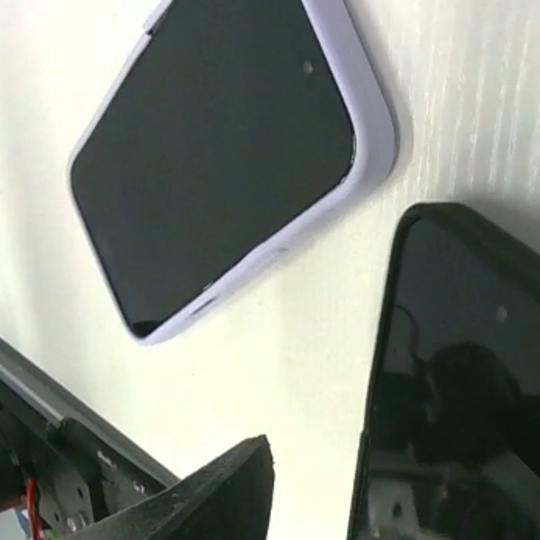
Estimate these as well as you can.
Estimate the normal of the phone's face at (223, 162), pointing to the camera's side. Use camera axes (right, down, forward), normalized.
x=-0.79, y=0.20, z=-0.58
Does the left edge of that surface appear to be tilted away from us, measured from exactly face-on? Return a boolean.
True
